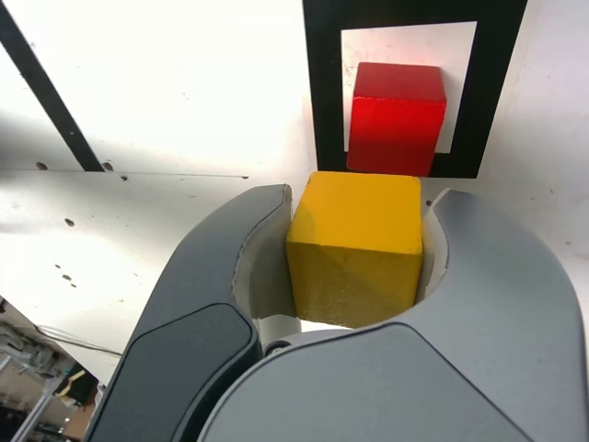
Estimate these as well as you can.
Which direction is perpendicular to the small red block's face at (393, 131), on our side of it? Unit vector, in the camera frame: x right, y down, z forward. [-0.21, 0.68, -0.70]
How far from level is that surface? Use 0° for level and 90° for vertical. 1°
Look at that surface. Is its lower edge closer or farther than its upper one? farther
